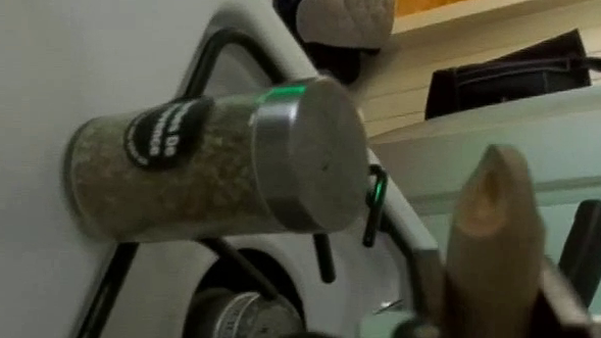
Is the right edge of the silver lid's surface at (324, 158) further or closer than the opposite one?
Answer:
Further.
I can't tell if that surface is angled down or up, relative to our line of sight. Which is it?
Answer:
Up.
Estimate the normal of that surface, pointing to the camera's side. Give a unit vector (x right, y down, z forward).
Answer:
[0.81, -0.10, -0.57]
